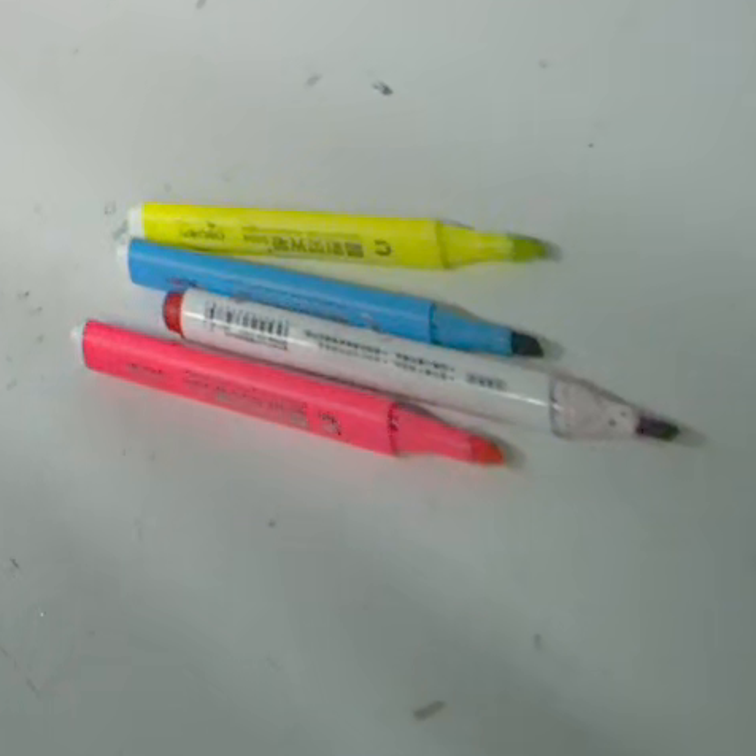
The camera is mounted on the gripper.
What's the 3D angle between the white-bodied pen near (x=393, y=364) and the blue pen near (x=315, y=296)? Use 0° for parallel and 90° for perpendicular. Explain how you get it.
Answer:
Ends: right (x=679, y=433); left (x=164, y=308)
Axis, left to right (right, down, forward): x=0.98, y=0.13, z=-0.17
Other ends: right (x=542, y=347); left (x=123, y=253)
Other axis, left to right: x=0.97, y=0.14, z=-0.22
Result: 3°
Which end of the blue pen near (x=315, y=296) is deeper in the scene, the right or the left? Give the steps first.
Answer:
Ends: left (x=123, y=253); right (x=542, y=347)
Axis, right to left (right, down, forward): x=-0.97, y=-0.14, z=0.22
Result: left
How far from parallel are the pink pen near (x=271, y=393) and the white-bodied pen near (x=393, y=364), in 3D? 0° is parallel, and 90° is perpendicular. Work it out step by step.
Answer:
Ends: right (x=504, y=456); left (x=76, y=341)
Axis, left to right (right, down, forward): x=0.97, y=0.12, z=-0.20
Other ends: right (x=679, y=433); left (x=164, y=308)
Other axis, left to right: x=0.98, y=0.13, z=-0.17
Result: 2°
